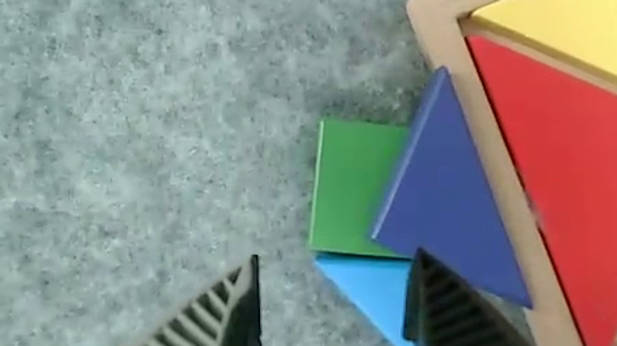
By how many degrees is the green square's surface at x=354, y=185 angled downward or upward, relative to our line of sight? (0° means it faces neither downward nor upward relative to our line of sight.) Upward by 6°.
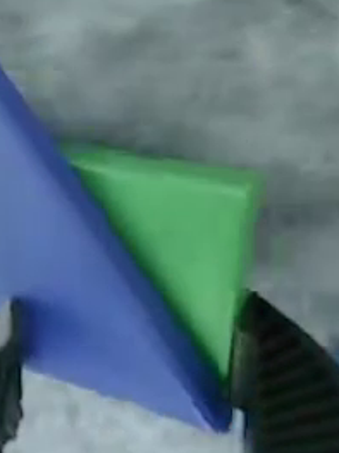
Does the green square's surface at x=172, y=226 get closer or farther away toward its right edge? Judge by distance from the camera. Closer.
